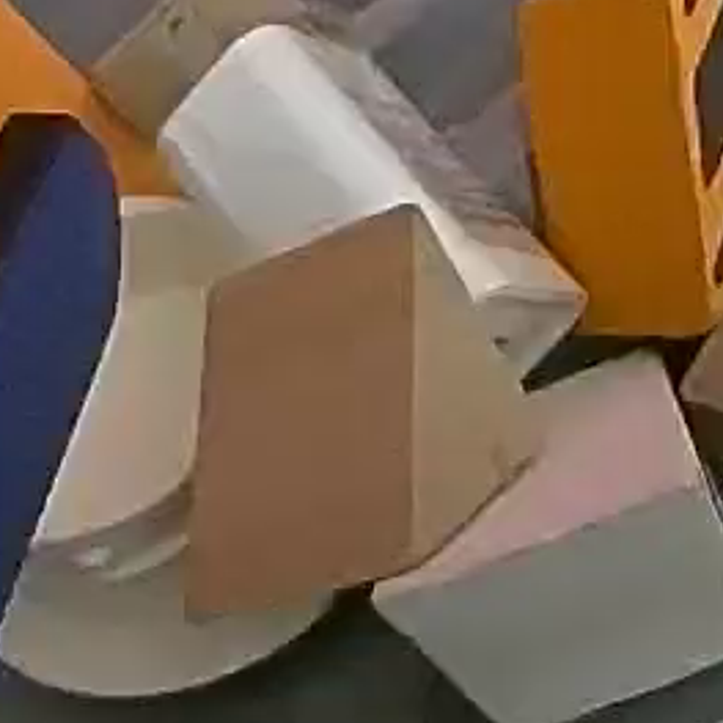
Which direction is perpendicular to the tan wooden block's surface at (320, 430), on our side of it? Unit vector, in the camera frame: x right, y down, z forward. x=-0.67, y=-0.35, z=-0.65
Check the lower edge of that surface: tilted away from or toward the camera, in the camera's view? Toward the camera
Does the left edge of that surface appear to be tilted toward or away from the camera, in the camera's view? Away from the camera
